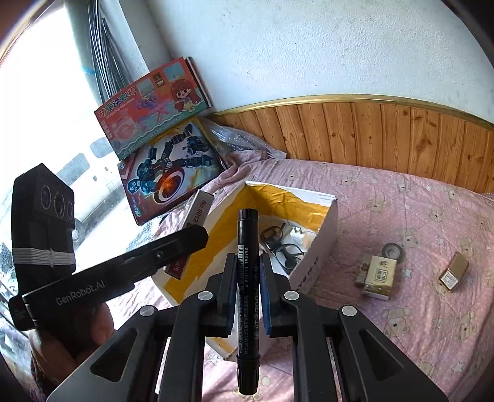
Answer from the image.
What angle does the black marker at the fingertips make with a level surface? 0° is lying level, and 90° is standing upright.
30 deg
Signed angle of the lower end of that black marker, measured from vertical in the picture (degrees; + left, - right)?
0
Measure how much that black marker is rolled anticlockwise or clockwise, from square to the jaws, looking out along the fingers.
1 deg anticlockwise
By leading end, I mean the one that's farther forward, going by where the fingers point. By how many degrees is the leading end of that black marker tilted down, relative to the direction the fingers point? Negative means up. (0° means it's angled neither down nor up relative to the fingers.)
-58
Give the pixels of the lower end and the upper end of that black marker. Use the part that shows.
(249, 395) and (247, 208)
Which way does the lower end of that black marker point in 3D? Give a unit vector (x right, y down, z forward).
x=0.01, y=0.94, z=-0.35
